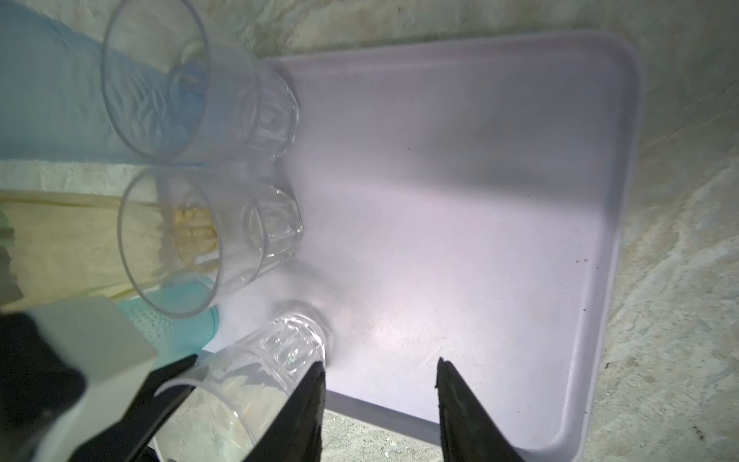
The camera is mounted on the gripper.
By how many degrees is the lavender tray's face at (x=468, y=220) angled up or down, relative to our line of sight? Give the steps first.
Normal (right, down, forward): x=-0.33, y=0.13, z=-0.94
Result: 5 deg down
